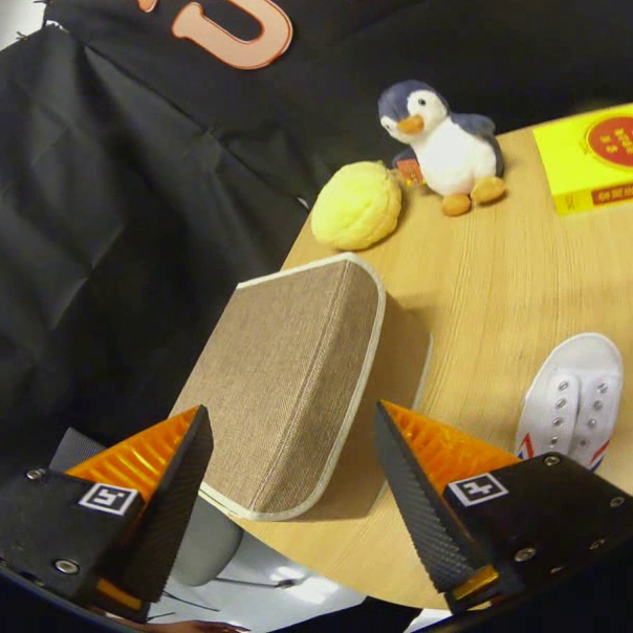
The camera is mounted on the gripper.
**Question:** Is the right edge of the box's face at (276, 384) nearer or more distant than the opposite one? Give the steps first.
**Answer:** Normal (right, down, forward): [-0.64, -0.46, -0.61]
Result: Nearer.

